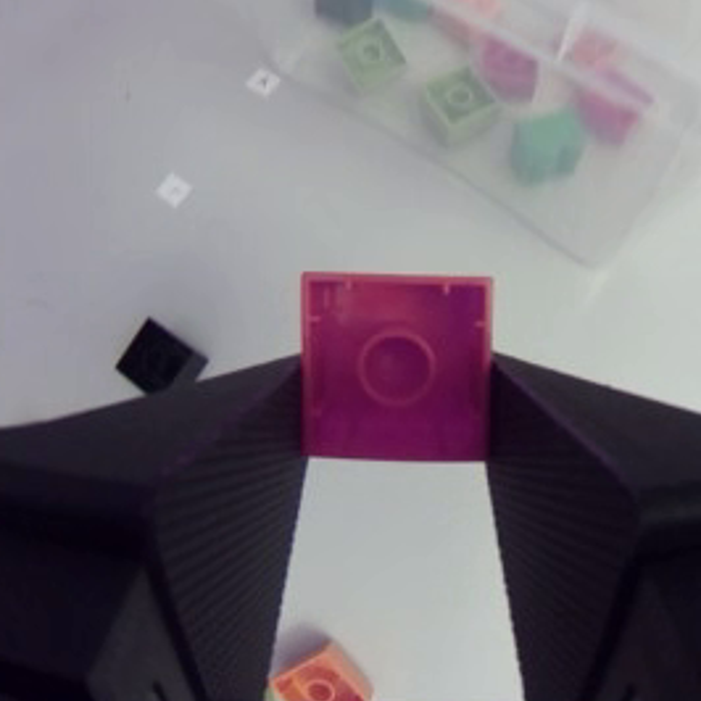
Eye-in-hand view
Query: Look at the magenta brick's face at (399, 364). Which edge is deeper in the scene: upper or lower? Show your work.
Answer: Normal (right, down, forward): [-0.10, 0.12, -0.99]
Result: lower
